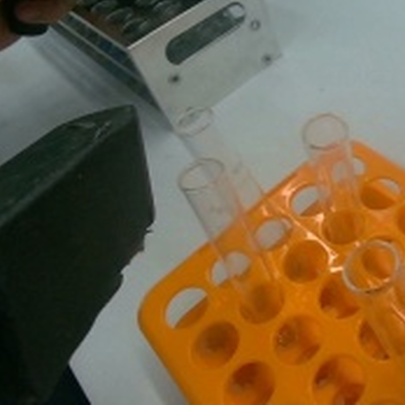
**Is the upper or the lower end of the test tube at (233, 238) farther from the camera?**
the lower end

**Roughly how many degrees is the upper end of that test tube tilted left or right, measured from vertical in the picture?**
25° left

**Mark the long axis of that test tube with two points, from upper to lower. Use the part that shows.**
(196, 160) and (270, 317)

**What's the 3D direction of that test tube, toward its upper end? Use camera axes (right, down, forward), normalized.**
[-0.34, -0.68, -0.65]

